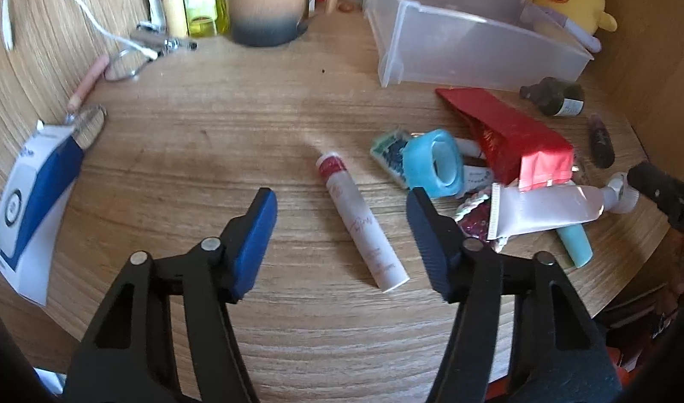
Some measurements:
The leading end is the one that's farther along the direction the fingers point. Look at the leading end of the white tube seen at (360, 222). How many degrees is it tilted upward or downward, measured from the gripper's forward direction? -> 33° up.
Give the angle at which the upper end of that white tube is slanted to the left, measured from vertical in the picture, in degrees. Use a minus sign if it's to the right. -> 28
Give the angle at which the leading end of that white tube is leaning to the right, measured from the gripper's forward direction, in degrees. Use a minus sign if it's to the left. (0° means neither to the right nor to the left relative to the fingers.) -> -28
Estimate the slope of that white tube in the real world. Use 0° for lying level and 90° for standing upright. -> 1°.
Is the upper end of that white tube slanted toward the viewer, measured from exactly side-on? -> No.
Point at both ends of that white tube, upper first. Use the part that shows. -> (324, 154) and (396, 288)
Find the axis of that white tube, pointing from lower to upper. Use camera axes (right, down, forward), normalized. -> x=-0.41, y=-0.82, z=0.39
